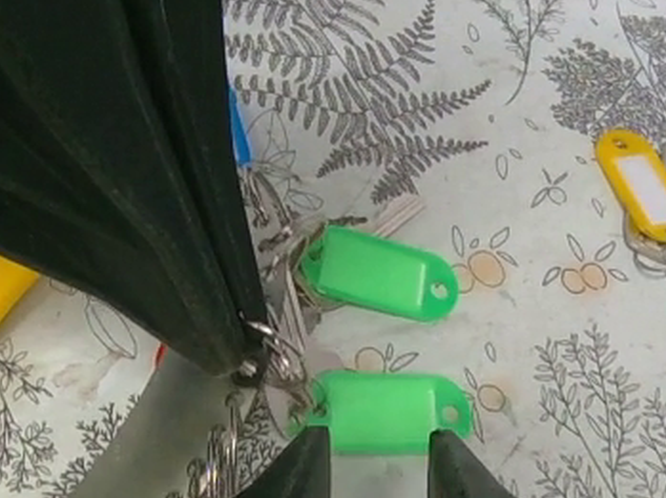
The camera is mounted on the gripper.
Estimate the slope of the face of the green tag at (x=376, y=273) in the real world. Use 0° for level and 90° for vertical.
4°
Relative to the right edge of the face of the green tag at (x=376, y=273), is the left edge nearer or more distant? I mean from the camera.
Nearer
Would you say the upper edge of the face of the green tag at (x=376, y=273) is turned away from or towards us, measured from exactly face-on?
Away
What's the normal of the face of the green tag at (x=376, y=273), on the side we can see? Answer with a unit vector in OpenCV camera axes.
(0.15, -0.45, -0.88)
